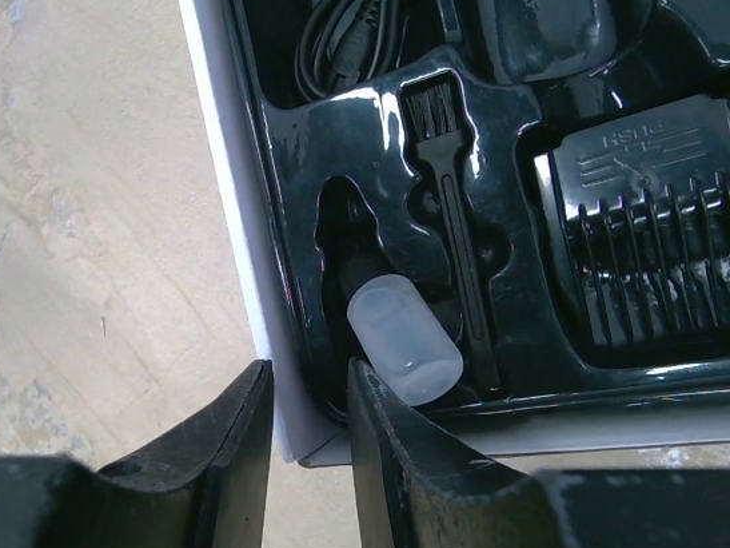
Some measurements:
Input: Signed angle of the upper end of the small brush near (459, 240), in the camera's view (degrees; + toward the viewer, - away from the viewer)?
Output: -4
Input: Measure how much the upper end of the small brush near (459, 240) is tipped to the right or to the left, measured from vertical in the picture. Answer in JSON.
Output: {"direction": "left", "degrees": 12}
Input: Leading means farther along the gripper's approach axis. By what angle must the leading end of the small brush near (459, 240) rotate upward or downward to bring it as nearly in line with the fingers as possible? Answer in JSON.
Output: {"turn": "down", "degrees": 39}
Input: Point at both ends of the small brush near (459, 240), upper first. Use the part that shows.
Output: (427, 87) and (489, 389)
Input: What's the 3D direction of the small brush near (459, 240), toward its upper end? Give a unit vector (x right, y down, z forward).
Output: x=-0.20, y=-0.98, z=0.05
